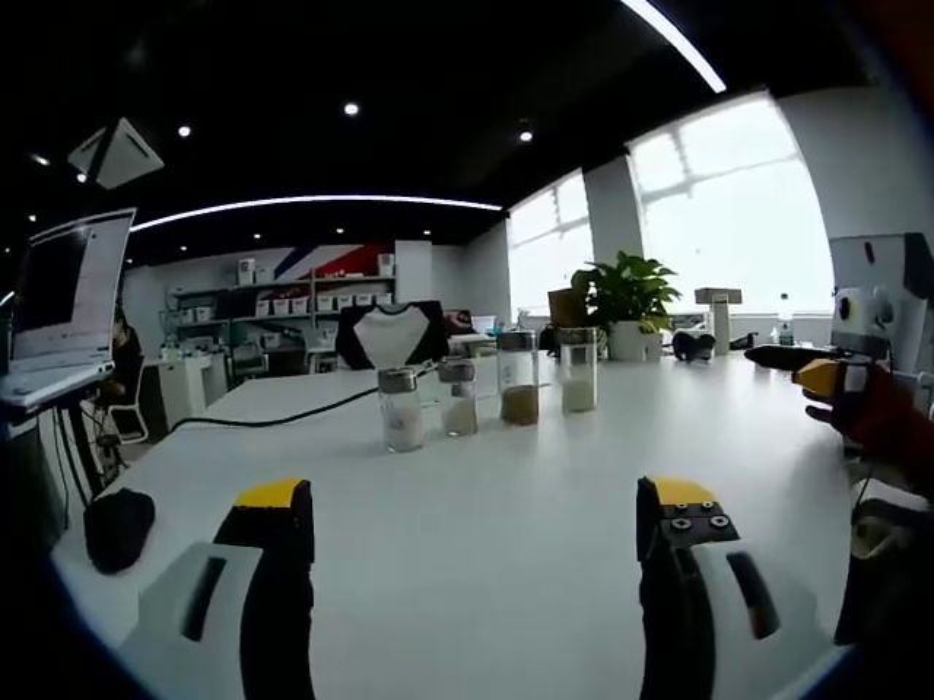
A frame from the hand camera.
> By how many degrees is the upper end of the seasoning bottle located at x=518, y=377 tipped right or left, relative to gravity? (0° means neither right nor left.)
Left by 1°.
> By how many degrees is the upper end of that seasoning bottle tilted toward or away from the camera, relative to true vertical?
Away by 1°.
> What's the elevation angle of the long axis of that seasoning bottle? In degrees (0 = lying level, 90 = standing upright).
89°.
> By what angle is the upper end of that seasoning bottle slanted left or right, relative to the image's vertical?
Left by 3°.
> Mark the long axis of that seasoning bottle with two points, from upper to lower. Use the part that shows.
x=515, y=330 and x=519, y=424
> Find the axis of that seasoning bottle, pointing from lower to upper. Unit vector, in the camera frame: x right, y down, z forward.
x=-0.06, y=-1.00, z=-0.06
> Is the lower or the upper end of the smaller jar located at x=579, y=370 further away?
Lower.
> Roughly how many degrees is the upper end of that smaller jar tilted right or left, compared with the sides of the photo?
0°.
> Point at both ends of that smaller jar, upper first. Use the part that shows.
x=578, y=328 and x=578, y=412
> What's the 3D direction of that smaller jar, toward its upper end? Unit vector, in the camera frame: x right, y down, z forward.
x=-0.05, y=-0.99, z=-0.09
